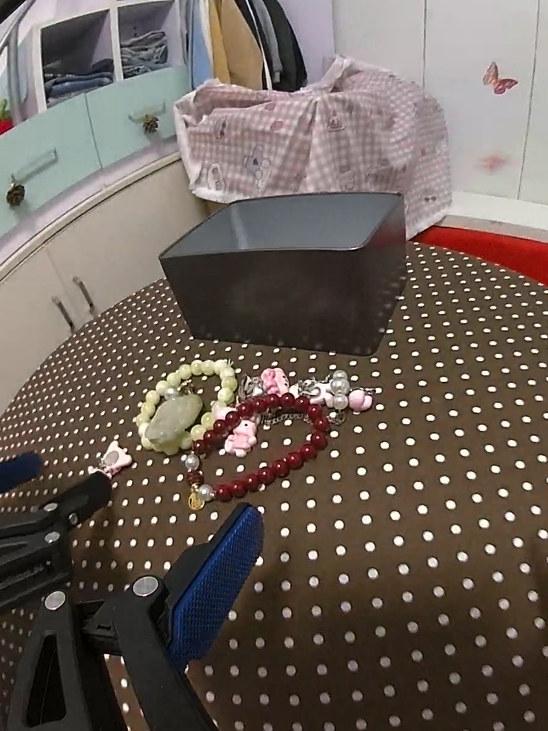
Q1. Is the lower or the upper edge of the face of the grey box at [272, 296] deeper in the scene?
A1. the lower edge

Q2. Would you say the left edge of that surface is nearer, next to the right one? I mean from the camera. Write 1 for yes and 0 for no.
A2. 0

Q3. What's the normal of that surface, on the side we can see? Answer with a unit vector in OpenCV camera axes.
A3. [-0.43, 0.69, -0.59]

